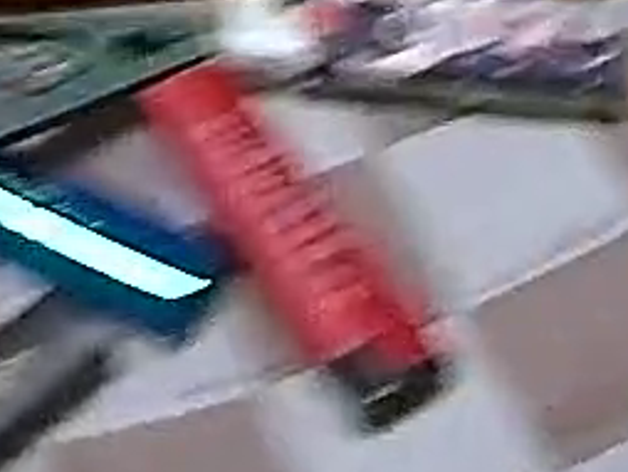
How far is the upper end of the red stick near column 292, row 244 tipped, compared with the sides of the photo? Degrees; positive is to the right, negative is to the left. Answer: -37
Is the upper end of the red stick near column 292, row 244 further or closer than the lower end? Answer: Further
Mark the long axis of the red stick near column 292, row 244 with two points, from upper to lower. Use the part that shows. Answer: column 170, row 75 and column 418, row 408
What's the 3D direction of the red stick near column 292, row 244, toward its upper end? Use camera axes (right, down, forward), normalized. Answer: [-0.55, -0.78, 0.28]
